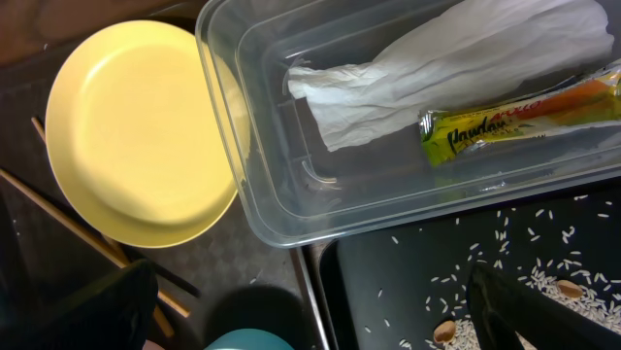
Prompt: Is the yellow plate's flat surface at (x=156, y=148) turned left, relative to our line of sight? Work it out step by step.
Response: Normal (right, down, forward): [-0.14, 0.12, -0.98]
Result: Yes.

